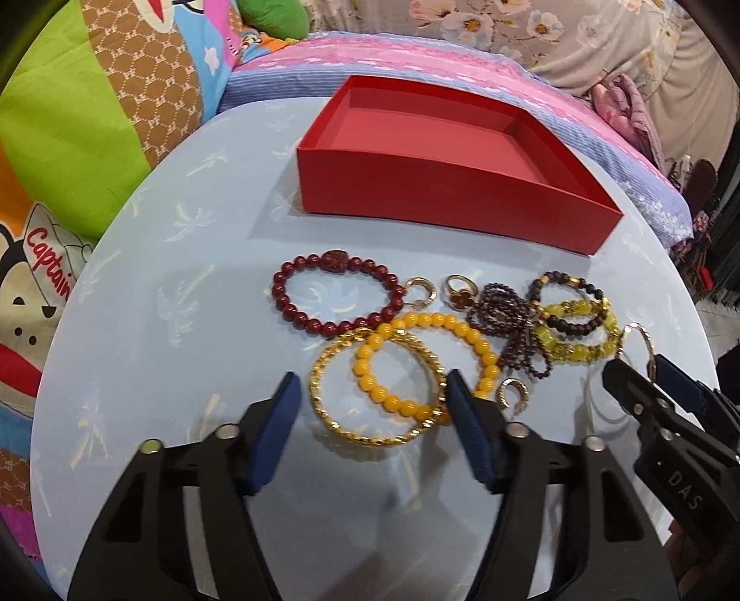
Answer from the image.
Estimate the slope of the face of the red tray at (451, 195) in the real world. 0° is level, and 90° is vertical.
89°
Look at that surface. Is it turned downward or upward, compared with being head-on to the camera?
down
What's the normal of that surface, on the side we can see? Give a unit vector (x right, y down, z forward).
[-0.07, 0.84, -0.53]
